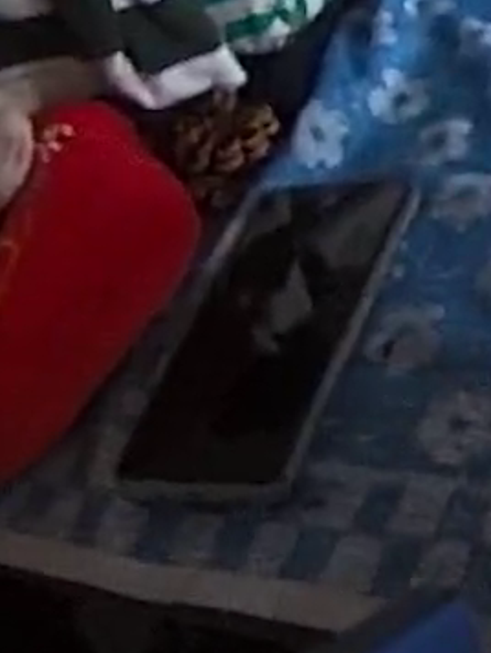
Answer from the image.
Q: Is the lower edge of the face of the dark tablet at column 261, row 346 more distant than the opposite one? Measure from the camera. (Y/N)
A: N
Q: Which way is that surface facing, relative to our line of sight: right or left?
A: Left
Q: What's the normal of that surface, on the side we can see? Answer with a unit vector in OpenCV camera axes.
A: [-0.33, -0.73, -0.60]
